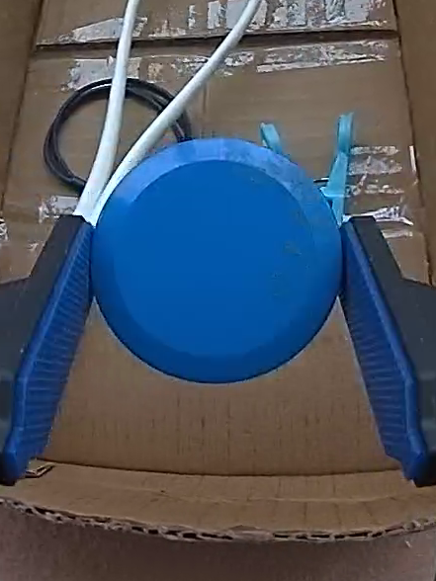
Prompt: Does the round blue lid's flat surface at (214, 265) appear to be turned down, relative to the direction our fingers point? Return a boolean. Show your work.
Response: Normal (right, down, forward): (-0.09, 0.01, -1.00)
Fingers: (-0.01, -0.58, 0.81)
Result: false

